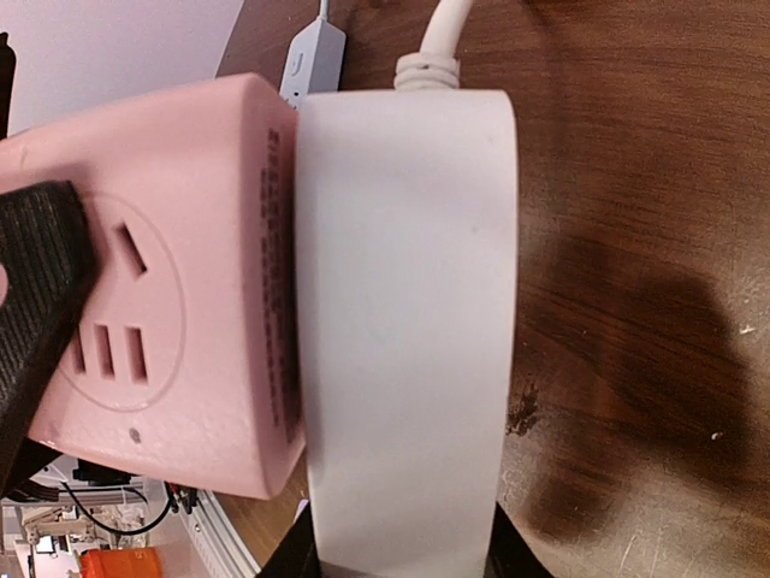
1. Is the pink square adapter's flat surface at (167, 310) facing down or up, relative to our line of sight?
down
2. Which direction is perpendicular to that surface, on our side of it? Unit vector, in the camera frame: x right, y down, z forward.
[0.02, 0.18, -0.98]
